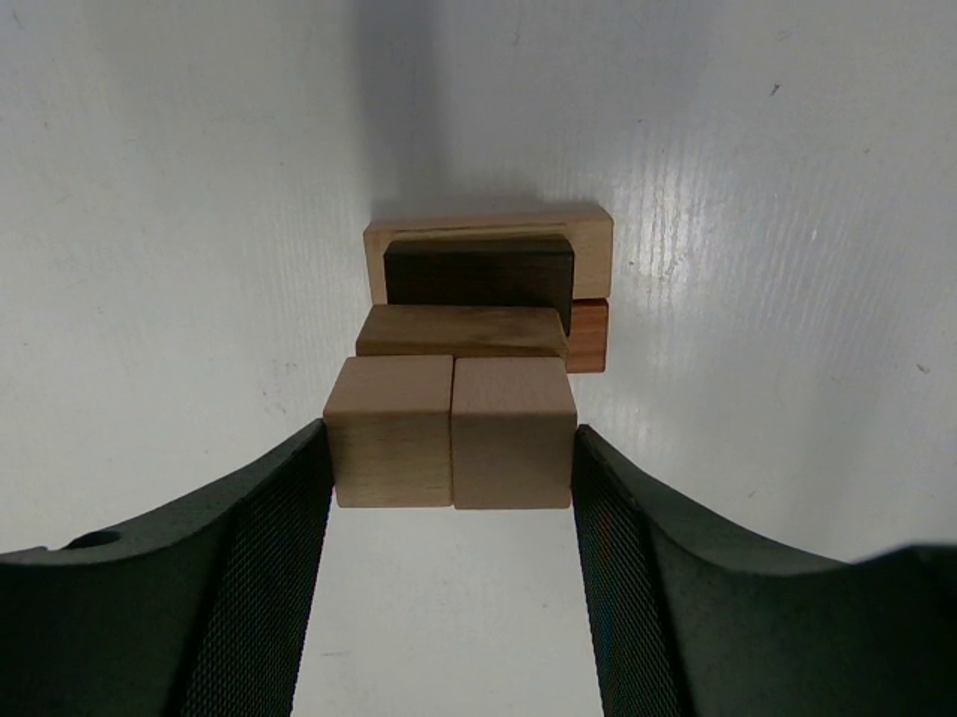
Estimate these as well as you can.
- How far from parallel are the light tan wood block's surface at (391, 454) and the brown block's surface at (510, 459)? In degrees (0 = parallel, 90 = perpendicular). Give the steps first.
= Normal (right, down, forward): (0.00, 0.42, -0.91)
Other normal: (-0.01, 0.42, -0.91)
Result: 1°.
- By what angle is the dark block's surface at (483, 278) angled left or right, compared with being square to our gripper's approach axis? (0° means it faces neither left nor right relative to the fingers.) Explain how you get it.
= Normal (right, down, forward): (-0.04, 0.32, -0.95)
Fingers: (0.01, -0.77, 0.64)
Result: 2° left.
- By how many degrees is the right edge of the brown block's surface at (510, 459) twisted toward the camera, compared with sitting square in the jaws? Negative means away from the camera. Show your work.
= Normal (right, down, forward): (-0.01, 0.42, -0.91)
Line between the fingertips: (1.00, 0.01, 0.00)
Result: 0
